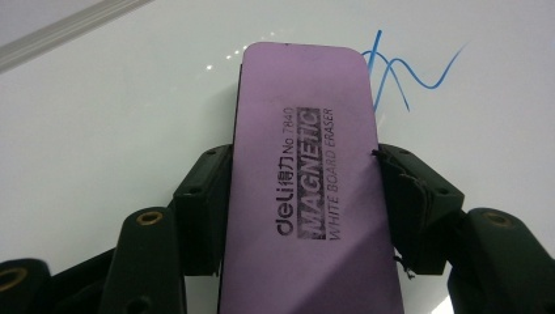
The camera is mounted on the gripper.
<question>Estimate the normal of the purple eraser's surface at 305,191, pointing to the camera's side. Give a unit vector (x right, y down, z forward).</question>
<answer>[0.05, -0.41, -0.91]</answer>
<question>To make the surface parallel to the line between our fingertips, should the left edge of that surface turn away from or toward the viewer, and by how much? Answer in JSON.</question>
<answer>{"turn": "away", "degrees": 3}</answer>
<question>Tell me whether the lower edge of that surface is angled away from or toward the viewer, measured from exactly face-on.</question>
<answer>toward</answer>
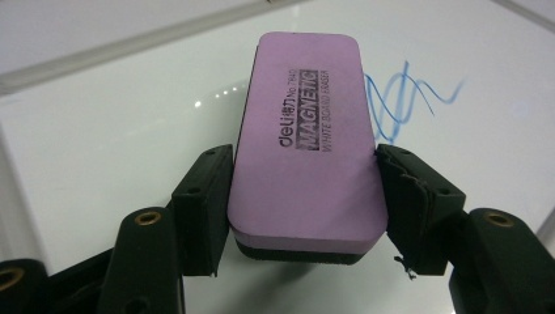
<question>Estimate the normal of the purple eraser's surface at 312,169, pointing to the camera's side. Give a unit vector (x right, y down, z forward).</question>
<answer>[0.05, -0.53, -0.85]</answer>
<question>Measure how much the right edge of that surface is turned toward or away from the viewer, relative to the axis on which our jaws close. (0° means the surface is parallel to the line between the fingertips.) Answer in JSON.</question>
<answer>{"direction": "away", "degrees": 3}</answer>
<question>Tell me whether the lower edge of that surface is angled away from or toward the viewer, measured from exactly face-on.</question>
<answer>toward</answer>
